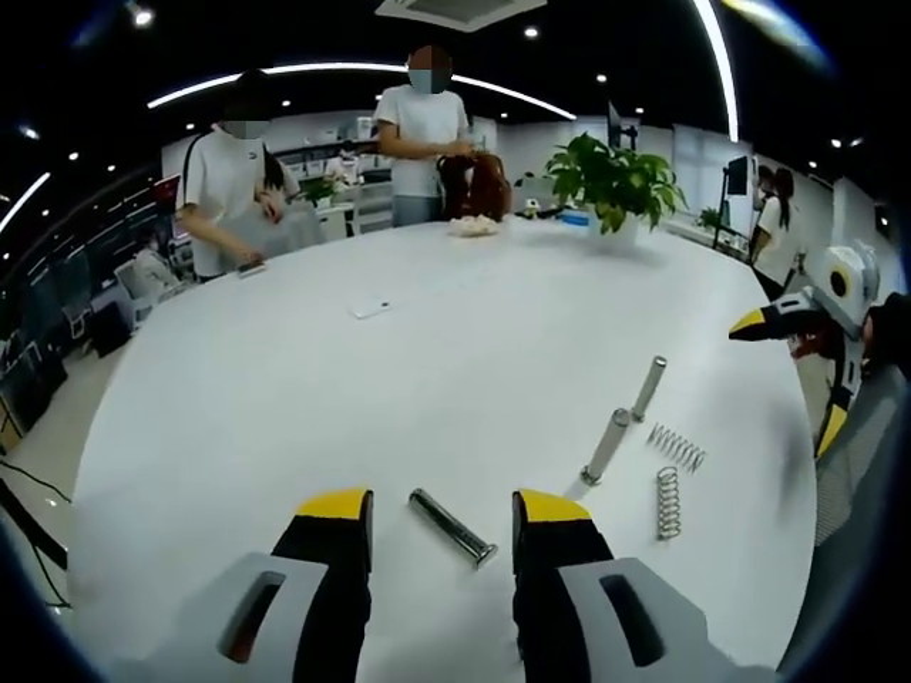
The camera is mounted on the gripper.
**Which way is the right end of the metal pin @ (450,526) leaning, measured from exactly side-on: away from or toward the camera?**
Toward the camera.

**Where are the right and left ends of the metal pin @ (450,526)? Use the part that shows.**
(489,559) and (413,491)

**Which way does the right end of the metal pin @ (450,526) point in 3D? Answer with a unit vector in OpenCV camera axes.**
x=0.68, y=0.31, z=-0.66

